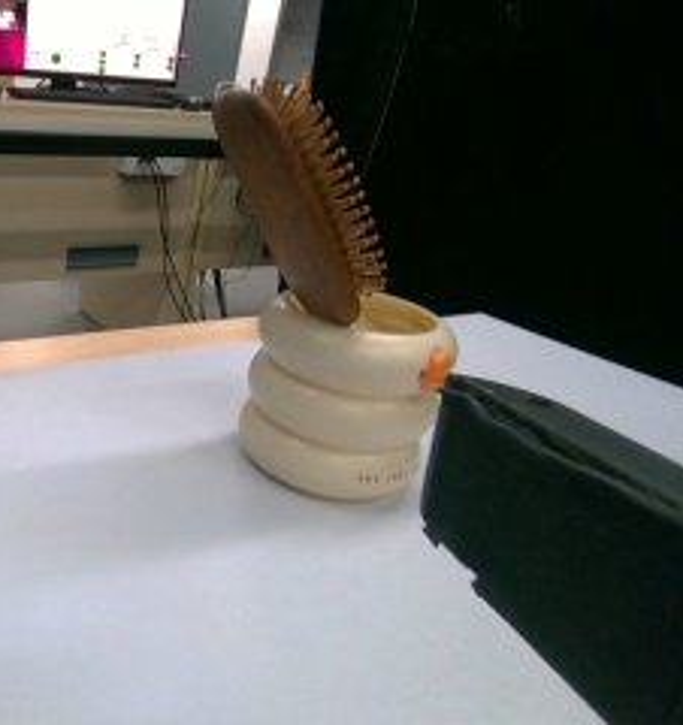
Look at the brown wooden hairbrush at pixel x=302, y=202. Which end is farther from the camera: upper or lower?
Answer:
the lower end
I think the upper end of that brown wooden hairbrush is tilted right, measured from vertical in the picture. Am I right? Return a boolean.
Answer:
false
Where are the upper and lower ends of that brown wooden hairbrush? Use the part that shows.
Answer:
x=245, y=81 and x=358, y=320
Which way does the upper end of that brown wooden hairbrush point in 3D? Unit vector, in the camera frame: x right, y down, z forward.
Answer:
[-0.36, -0.81, -0.46]
